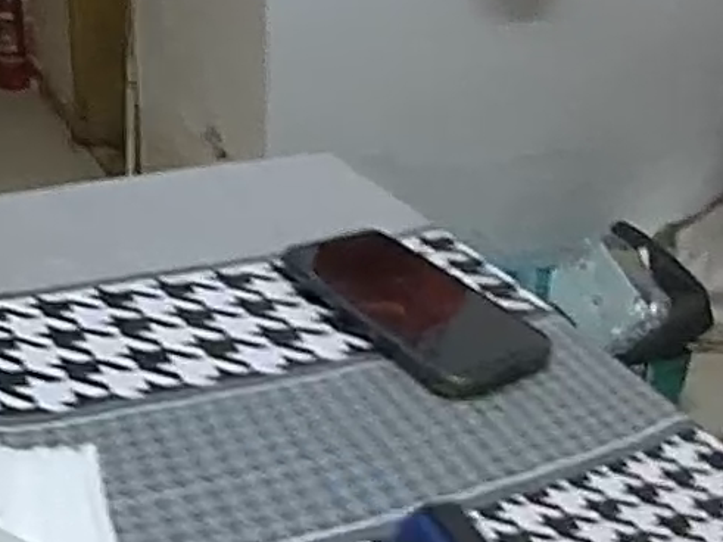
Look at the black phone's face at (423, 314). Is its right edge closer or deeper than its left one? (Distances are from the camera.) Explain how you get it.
Normal (right, down, forward): x=0.08, y=-0.89, z=-0.45
Result: Deeper
